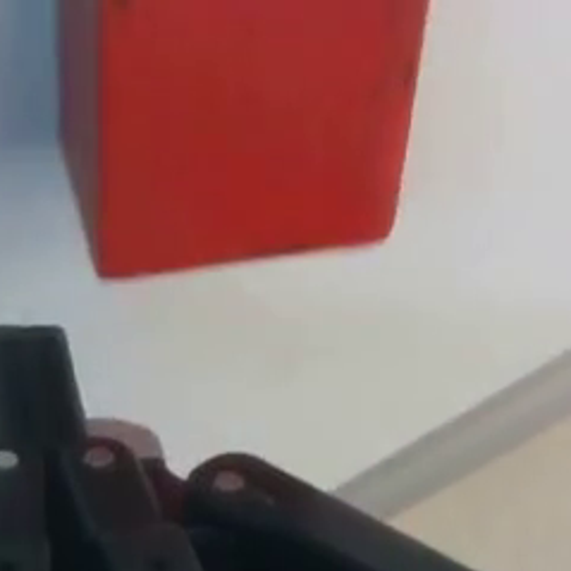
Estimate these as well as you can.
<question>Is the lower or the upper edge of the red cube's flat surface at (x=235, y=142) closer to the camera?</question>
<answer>The upper edge</answer>
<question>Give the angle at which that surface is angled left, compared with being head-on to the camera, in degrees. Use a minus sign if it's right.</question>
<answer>-7</answer>
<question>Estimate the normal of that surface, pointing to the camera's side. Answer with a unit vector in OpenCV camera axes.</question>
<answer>[0.12, 0.59, -0.80]</answer>
